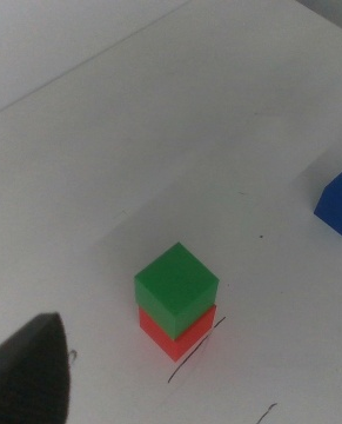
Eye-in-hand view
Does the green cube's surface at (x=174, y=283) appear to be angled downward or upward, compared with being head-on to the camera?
Upward
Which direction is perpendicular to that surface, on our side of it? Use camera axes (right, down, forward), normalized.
(0.00, -0.43, -0.90)
